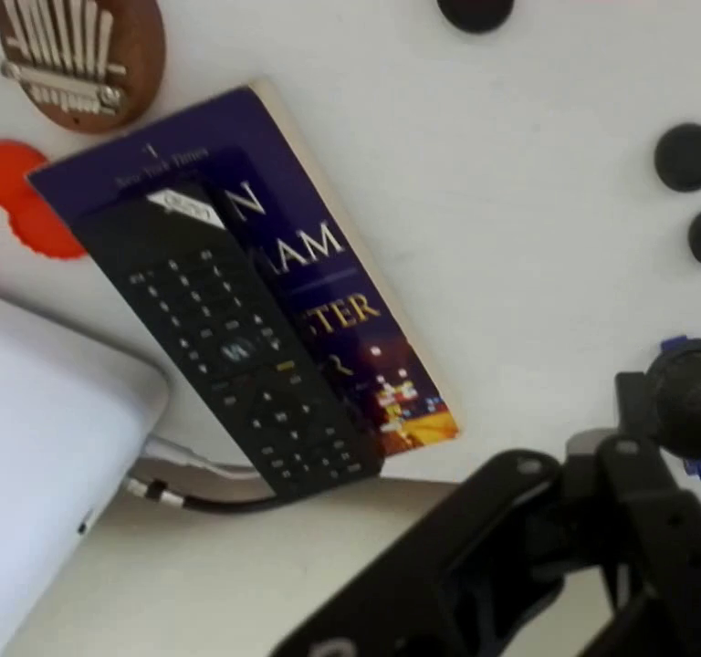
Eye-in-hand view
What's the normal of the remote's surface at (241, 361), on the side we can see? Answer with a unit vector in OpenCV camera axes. (-0.17, 0.53, -0.83)
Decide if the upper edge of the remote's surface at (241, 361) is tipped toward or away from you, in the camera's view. Toward me
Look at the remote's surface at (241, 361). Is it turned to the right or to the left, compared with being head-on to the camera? To the left
